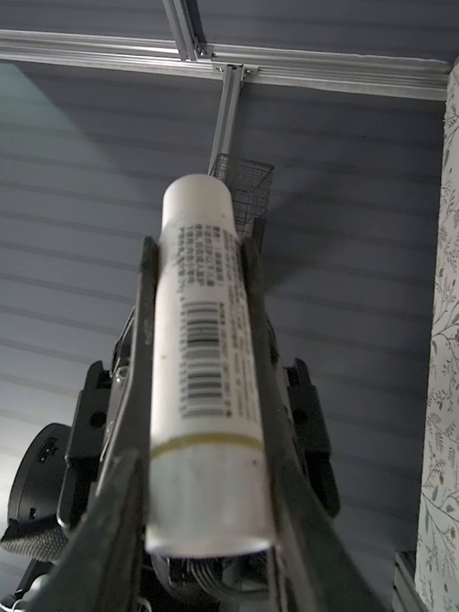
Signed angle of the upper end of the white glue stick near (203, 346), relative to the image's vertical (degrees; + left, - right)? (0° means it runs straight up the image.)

2

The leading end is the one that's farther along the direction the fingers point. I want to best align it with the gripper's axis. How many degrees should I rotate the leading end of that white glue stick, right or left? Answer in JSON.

{"turn": "right", "degrees": 2}

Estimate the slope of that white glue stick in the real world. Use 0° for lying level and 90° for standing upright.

15°

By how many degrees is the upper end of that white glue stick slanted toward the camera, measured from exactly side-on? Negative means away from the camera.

-27

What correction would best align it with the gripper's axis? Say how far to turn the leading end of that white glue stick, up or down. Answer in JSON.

{"turn": "down", "degrees": 26}

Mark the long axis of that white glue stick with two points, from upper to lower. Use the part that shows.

(198, 174) and (209, 557)

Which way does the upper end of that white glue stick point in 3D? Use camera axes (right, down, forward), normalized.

[-0.06, -0.88, 0.46]

